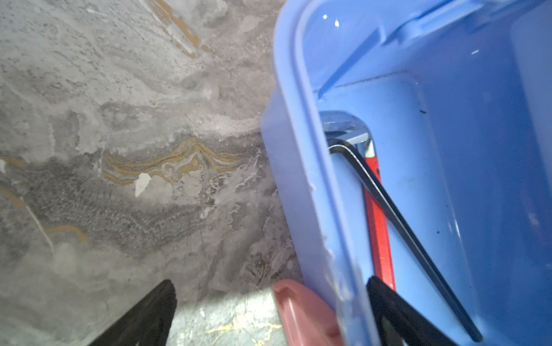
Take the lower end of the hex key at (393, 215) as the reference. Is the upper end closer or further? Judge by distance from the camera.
closer
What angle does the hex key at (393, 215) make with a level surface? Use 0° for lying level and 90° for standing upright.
5 deg
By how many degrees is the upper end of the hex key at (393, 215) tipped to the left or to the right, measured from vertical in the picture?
35 deg to the left
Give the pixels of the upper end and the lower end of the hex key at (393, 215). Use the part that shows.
(337, 133) and (480, 341)
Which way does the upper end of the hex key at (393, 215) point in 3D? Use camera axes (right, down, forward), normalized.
[-0.64, -0.74, -0.21]
